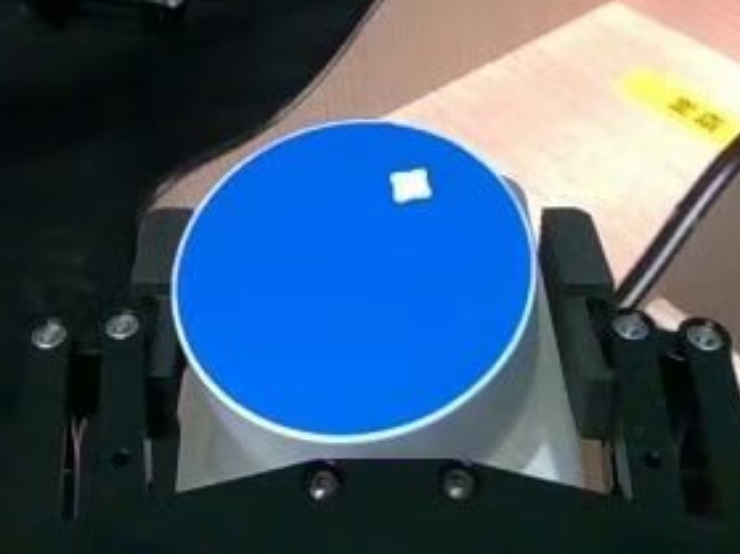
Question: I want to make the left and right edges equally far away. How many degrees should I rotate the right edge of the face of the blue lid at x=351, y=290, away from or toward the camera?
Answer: turn it 8 deg away from the camera

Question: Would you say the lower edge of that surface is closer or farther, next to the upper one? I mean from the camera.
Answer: closer

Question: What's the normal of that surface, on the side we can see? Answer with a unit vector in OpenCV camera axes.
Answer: x=-0.10, y=-0.58, z=-0.81

